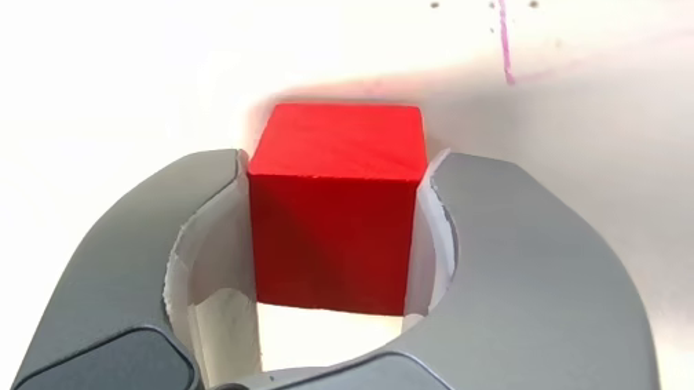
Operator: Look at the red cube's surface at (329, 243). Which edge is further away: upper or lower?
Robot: The lower edge.
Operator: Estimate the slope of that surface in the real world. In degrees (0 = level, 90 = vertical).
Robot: 4°.
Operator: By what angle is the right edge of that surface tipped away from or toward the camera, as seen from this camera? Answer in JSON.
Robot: {"direction": "toward", "degrees": 7}
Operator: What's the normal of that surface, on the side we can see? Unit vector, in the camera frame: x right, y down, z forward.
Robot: (-0.07, 0.48, -0.87)
